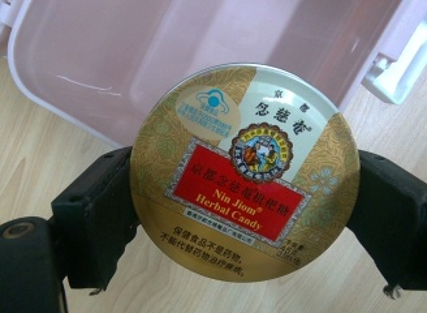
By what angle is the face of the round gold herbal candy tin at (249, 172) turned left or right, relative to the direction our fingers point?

2° left.

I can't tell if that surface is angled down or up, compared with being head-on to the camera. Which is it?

Down.

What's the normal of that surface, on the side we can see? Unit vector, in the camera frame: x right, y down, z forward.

(-0.04, 0.26, -0.97)

